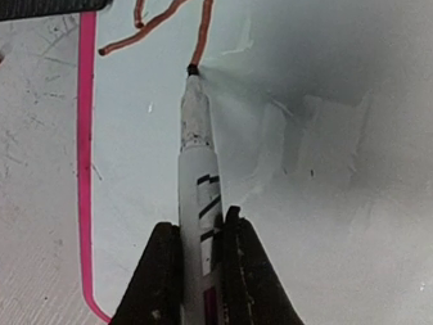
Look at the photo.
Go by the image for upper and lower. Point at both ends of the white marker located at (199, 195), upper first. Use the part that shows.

(195, 66) and (202, 324)

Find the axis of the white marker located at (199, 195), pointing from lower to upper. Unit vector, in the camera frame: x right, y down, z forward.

(-0.05, -0.74, 0.67)

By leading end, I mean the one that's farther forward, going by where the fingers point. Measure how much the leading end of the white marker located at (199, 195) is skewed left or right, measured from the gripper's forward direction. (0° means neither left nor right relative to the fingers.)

Left by 1 degree

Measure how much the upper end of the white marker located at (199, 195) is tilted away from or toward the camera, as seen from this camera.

Away by 42 degrees

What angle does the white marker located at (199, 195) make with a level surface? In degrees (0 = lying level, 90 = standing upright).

28 degrees

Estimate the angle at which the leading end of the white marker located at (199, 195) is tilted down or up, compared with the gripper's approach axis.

Up by 3 degrees

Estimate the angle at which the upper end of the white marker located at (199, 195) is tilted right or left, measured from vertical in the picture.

Left by 2 degrees

